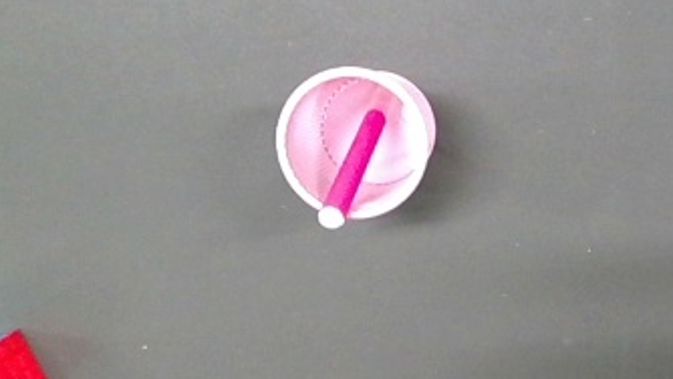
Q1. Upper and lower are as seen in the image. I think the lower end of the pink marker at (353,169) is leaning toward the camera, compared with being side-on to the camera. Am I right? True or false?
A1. true

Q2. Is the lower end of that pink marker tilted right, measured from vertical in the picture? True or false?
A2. false

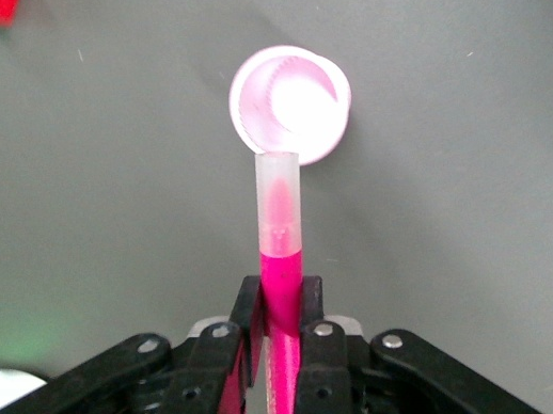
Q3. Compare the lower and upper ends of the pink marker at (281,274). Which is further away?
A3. lower

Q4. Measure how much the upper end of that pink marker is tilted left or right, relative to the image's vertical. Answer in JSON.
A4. {"direction": "left", "degrees": 1}

